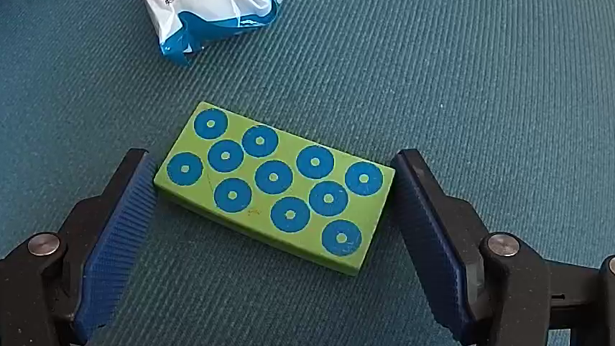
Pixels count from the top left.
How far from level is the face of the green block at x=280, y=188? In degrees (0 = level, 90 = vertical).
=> 4°.
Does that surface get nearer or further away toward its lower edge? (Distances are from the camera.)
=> Nearer.
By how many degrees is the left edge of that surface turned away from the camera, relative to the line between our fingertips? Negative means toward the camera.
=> 7
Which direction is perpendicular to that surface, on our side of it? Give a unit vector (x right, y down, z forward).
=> x=-0.04, y=-0.33, z=-0.94
